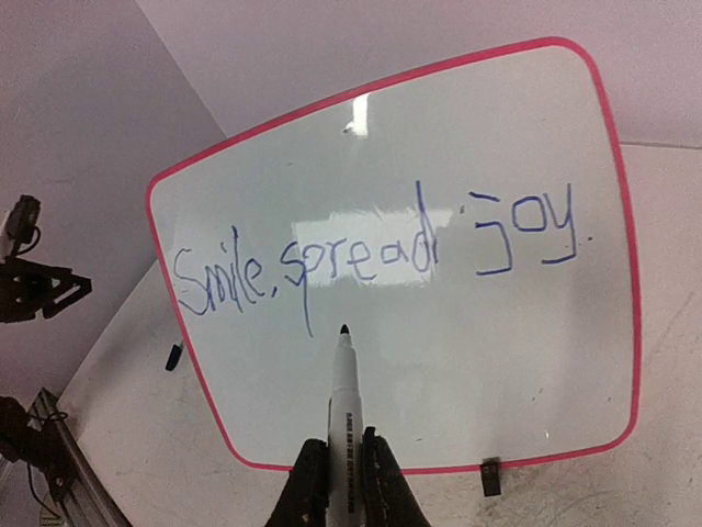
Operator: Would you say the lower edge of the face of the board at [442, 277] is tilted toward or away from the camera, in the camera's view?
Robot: away from the camera
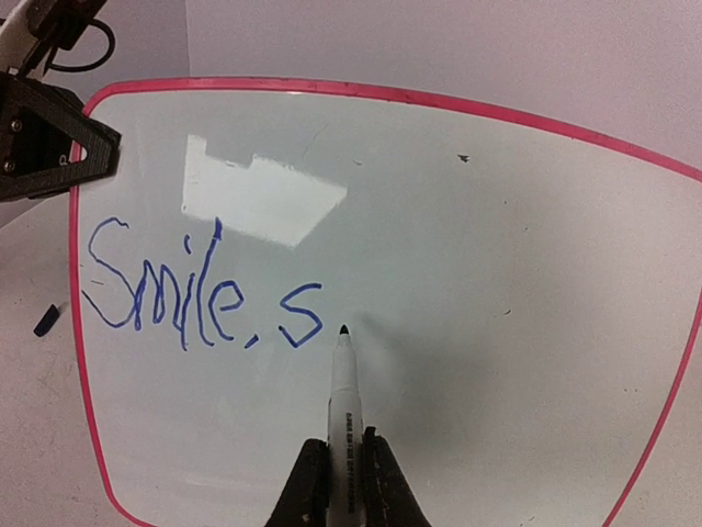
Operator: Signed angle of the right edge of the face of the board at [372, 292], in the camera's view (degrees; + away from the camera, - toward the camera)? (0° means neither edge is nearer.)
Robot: 0
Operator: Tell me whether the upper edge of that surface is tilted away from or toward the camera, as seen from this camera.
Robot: toward the camera
